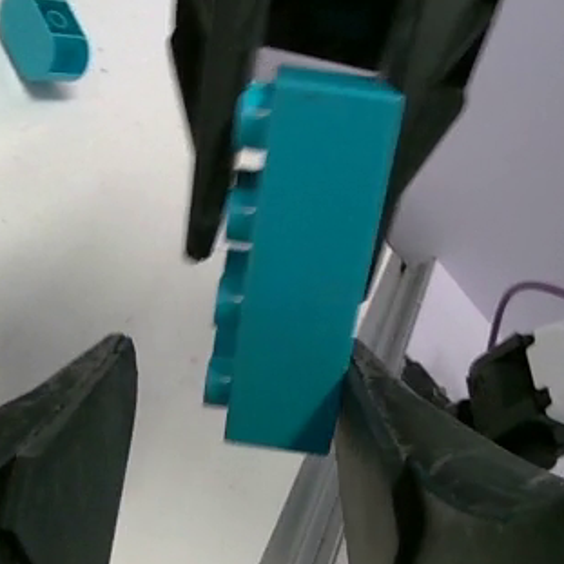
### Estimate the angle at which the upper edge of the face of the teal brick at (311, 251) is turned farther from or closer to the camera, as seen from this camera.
16° closer

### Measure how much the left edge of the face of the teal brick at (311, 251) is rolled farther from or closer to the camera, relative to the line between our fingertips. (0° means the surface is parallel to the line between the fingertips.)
1° closer

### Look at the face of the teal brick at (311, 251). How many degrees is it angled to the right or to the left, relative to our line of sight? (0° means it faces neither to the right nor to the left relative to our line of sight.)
5° right

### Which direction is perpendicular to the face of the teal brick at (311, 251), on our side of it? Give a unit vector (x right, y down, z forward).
(0.05, 0.32, -0.95)

